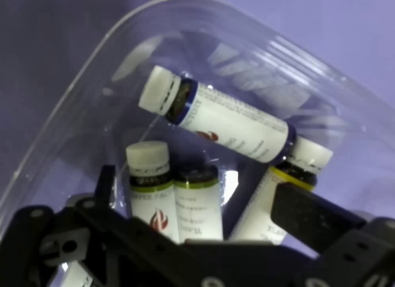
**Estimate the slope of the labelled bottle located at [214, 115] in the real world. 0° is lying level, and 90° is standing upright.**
0°

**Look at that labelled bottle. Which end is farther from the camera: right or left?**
right

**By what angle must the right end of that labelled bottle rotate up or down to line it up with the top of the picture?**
turn it 26° up

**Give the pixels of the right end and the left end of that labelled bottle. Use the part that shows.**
[289, 151] and [145, 82]

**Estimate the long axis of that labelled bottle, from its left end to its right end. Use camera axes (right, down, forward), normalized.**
[0.87, 0.42, 0.26]

